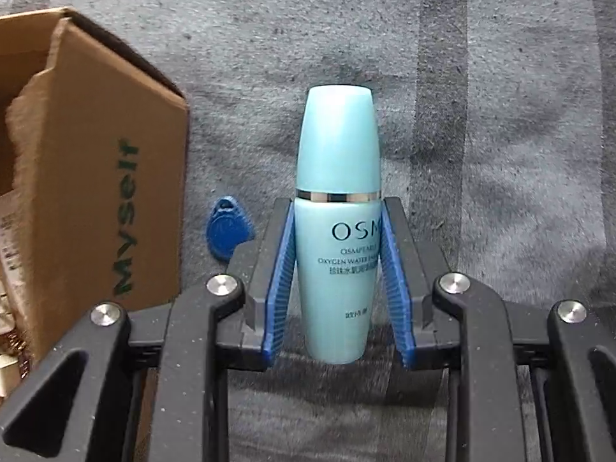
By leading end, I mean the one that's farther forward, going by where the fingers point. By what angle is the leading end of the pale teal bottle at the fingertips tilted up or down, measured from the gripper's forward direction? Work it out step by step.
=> Ends: upper column 340, row 85; lower column 335, row 363
Axis, lower to upper (right, down, forward): (0.01, -0.98, -0.21)
Fingers: (0.07, -0.54, 0.84)
Result: up by 69 degrees
